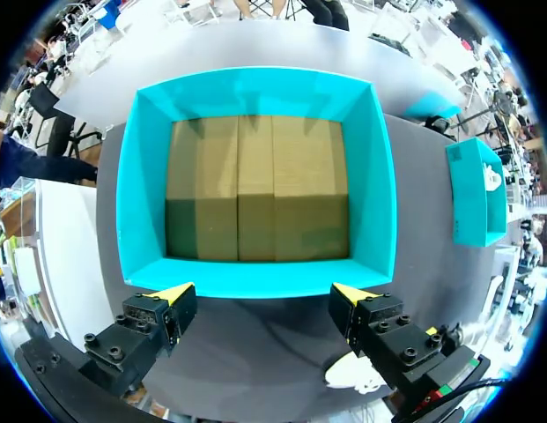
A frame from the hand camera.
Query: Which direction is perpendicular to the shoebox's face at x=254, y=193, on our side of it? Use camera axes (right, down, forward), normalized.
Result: [0.06, -0.02, -1.00]
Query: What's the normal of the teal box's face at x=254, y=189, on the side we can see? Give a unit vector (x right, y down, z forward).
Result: [0.06, -0.02, -1.00]
